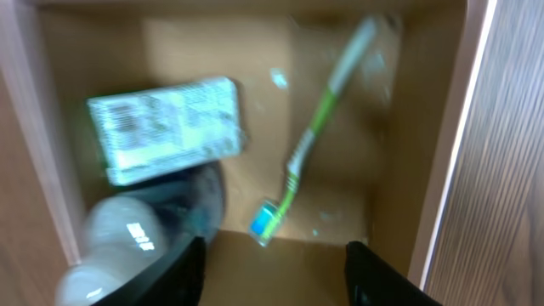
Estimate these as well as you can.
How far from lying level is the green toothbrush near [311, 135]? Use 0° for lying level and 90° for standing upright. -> 0°
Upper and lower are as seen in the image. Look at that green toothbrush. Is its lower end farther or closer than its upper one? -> farther
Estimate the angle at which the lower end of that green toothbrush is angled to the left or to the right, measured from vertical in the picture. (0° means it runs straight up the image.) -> left by 26°
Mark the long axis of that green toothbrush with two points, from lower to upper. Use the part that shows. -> [259, 244] and [369, 16]
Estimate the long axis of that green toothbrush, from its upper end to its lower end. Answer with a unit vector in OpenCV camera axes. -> x=-0.36, y=0.84, z=0.40
